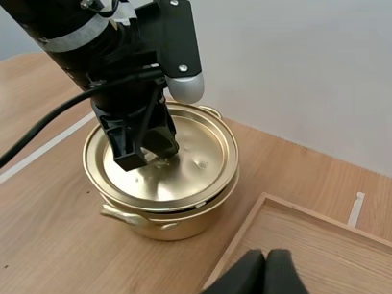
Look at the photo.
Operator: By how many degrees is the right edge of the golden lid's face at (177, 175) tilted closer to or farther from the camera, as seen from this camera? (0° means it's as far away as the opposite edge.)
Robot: 0°
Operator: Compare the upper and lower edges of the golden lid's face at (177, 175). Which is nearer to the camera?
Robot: the lower edge
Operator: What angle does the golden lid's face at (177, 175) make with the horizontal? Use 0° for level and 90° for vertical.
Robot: 6°
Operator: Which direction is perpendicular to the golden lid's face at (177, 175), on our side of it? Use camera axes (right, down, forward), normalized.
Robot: x=0.04, y=-0.68, z=-0.73
